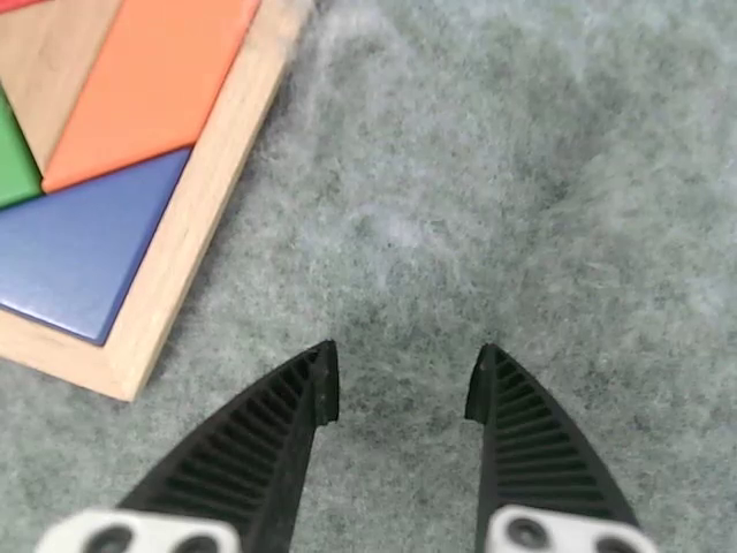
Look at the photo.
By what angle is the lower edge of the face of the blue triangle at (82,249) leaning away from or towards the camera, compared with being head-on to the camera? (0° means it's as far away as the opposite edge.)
0 degrees
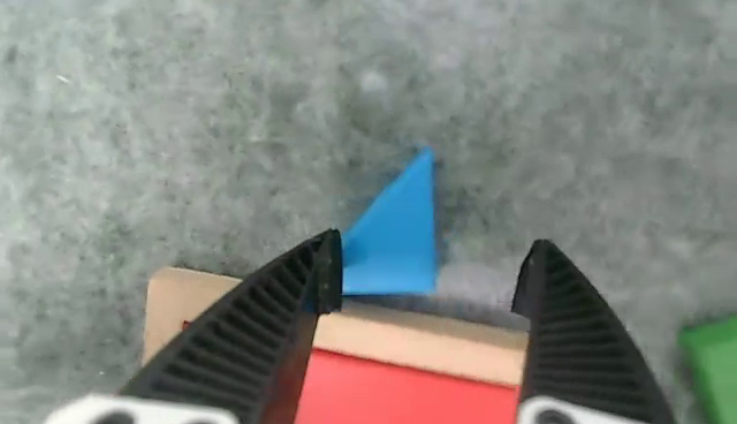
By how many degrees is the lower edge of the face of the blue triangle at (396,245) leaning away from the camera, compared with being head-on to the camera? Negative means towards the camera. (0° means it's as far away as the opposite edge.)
12
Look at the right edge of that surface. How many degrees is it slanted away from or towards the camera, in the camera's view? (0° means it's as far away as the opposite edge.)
5 degrees towards the camera
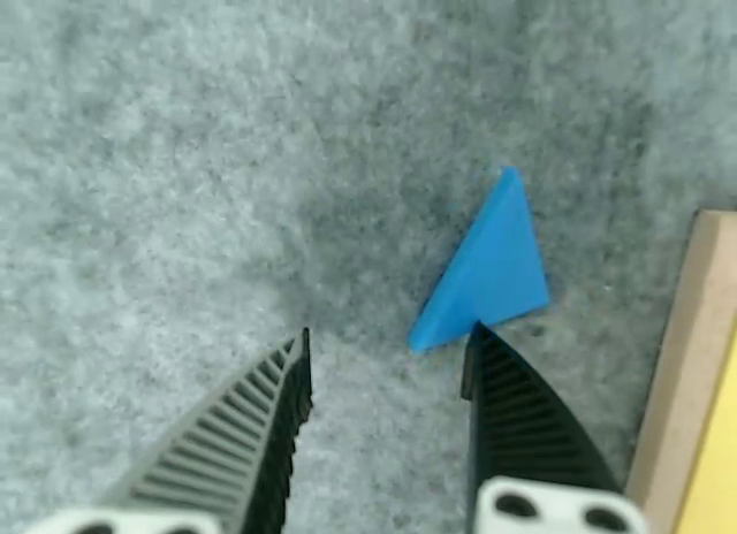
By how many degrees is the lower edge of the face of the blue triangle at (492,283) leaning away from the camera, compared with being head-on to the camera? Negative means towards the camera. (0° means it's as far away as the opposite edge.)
23
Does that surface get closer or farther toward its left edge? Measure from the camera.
Closer
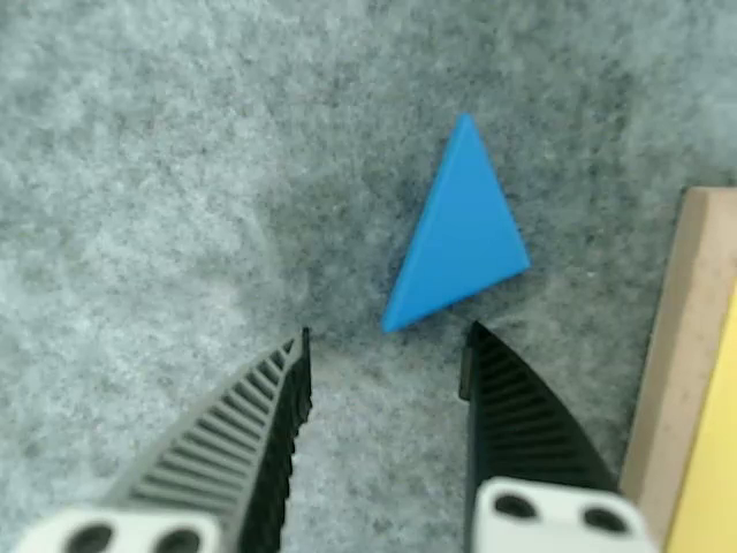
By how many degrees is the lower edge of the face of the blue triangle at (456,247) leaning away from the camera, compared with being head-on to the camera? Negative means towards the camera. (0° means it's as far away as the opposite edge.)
10
